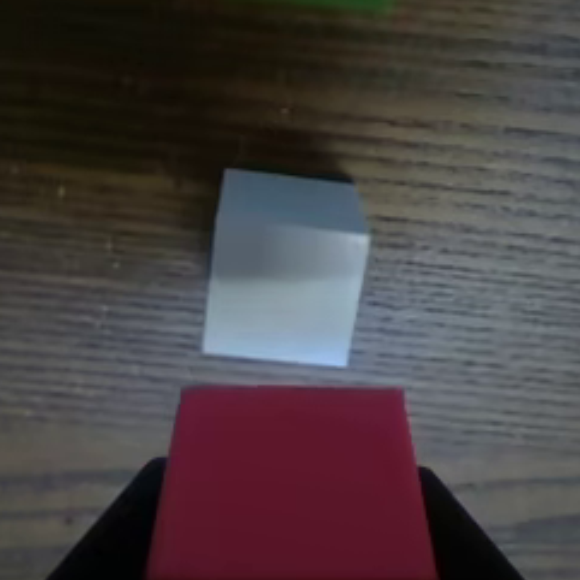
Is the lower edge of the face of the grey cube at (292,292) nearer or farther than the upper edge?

Farther.

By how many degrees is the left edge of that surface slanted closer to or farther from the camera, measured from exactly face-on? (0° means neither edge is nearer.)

0°.

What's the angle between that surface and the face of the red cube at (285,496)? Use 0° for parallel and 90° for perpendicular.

83°.

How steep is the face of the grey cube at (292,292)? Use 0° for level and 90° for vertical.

5°.

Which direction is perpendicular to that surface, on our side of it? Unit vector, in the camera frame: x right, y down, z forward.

x=-0.01, y=0.51, z=-0.86

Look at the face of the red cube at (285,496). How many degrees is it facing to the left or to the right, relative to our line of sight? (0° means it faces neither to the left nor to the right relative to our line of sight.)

3° right.

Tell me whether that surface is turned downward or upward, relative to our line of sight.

Up.

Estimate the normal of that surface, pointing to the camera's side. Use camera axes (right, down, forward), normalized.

x=0.05, y=-0.79, z=-0.61

